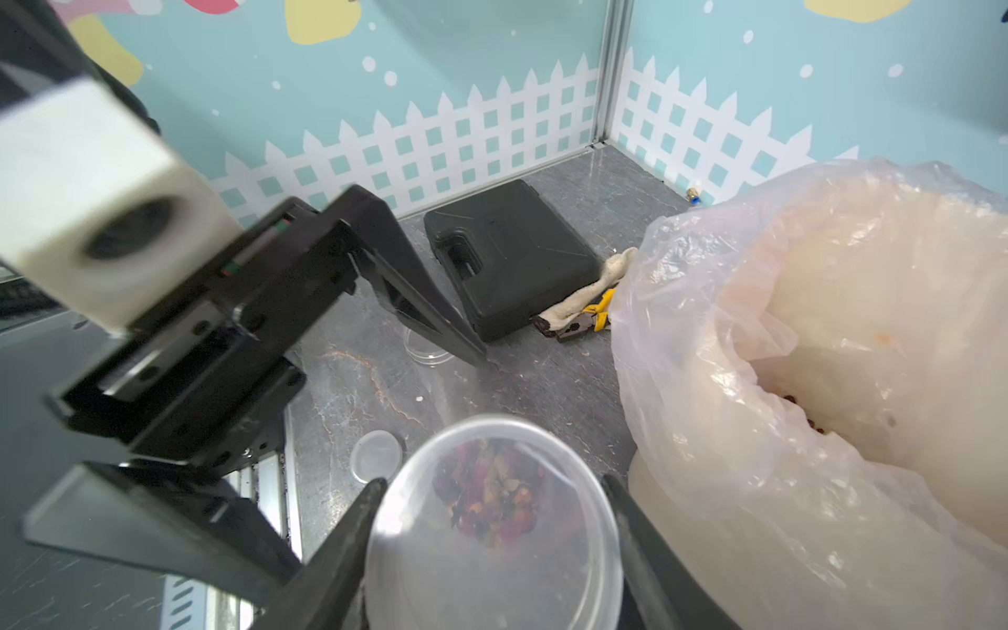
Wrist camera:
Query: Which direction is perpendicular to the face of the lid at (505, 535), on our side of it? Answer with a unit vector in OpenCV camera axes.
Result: (0.05, -0.26, -0.96)
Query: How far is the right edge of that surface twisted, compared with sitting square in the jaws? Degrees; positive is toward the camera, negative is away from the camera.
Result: -2
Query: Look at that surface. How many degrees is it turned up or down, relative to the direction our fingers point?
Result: 43 deg up
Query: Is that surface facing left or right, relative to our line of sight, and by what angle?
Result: 3 deg right
